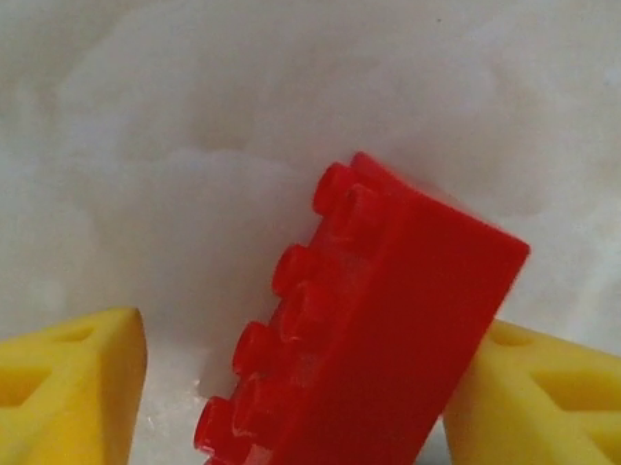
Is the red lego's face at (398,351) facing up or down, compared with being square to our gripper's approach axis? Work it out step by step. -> Normal (right, down, forward): [0.10, 0.33, -0.94]
Fingers: [-0.03, -0.58, 0.81]
Result: up
